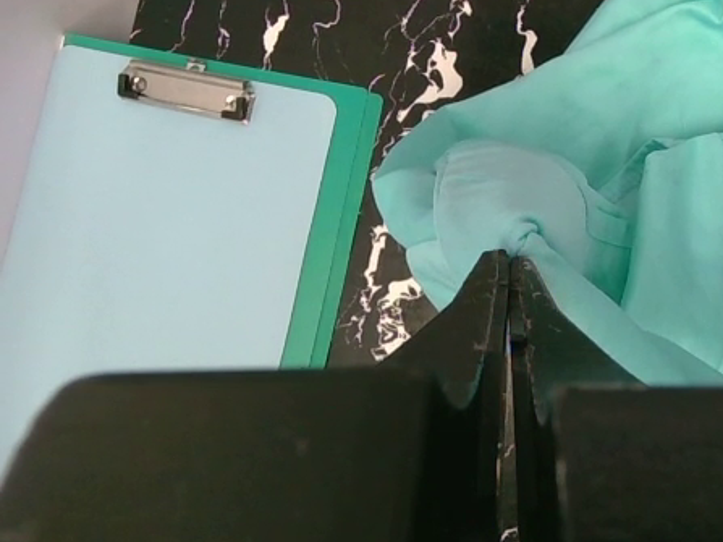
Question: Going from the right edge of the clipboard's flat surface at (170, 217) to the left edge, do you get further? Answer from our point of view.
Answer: yep

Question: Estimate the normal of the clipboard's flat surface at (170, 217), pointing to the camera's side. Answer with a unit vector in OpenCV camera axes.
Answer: [-0.37, 0.06, -0.93]

